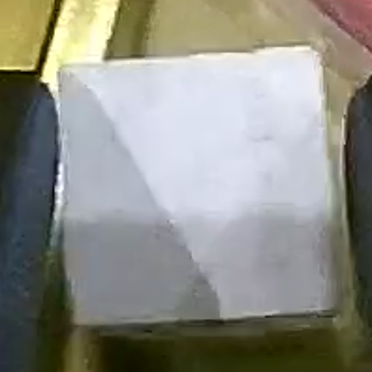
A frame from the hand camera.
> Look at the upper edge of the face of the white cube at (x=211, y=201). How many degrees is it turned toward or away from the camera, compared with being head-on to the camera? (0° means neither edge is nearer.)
4 degrees away from the camera
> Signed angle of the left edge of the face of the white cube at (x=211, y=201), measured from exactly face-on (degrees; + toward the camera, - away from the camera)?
-3
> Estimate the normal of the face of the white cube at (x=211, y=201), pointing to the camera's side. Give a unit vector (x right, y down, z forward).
[-0.08, -0.08, -0.99]
